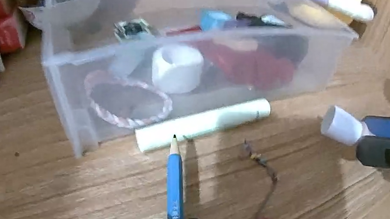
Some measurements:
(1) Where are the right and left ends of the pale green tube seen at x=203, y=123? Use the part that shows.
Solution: x=270, y=106 and x=136, y=142
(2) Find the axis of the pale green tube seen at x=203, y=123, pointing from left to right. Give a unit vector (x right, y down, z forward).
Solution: [0.90, -0.23, 0.37]
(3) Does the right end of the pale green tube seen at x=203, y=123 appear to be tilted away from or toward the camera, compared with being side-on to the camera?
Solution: away
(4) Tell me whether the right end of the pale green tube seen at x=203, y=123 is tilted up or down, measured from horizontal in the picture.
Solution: up
